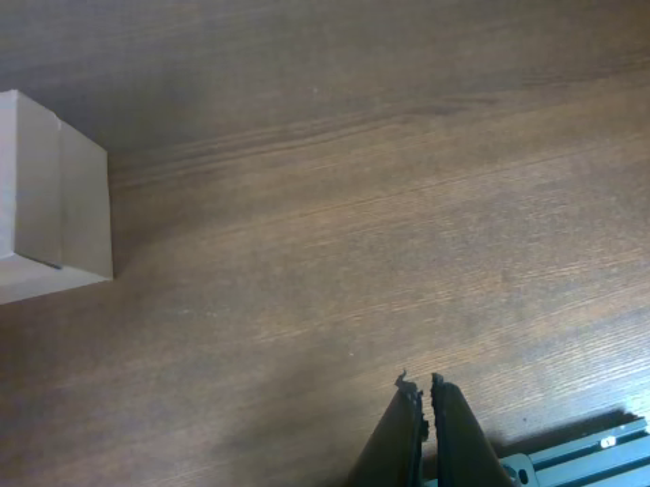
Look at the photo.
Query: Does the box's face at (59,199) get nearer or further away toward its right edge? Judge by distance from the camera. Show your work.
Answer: Normal (right, down, forward): x=0.97, y=-0.22, z=-0.12
Result: Further away.
